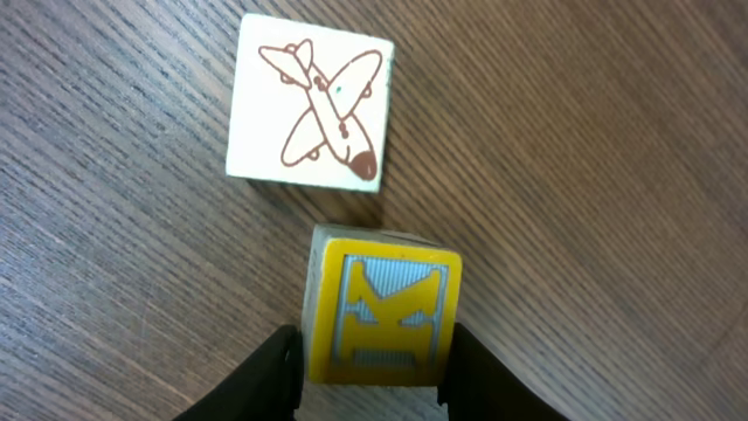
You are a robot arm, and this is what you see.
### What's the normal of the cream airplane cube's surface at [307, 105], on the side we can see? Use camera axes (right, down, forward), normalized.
(0.21, 0.05, -0.98)

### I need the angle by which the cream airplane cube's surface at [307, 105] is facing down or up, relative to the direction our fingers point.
23 degrees up.

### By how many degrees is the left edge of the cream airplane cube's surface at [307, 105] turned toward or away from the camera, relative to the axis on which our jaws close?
12 degrees toward.

